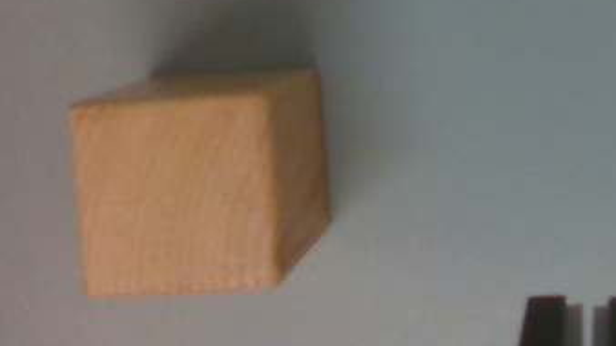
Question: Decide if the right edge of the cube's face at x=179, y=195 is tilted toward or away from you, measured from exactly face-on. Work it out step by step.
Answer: Normal (right, down, forward): (-0.26, 0.22, -0.94)
Result: Toward.

